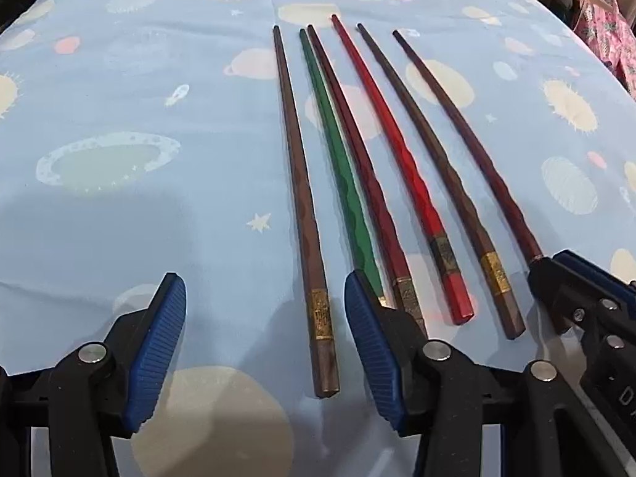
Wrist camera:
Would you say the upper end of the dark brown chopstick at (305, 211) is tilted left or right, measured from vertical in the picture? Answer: Left
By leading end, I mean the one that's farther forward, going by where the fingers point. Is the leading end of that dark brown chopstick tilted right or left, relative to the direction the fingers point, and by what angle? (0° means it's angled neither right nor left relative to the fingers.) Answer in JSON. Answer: {"direction": "left", "degrees": 4}
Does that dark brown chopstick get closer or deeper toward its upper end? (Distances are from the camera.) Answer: Deeper
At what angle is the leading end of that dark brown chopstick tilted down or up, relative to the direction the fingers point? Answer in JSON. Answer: {"direction": "up", "degrees": 35}
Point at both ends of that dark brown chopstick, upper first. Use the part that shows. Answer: (274, 26) and (328, 396)
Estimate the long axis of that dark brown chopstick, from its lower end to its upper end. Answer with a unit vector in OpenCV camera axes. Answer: x=-0.14, y=-0.86, z=0.50
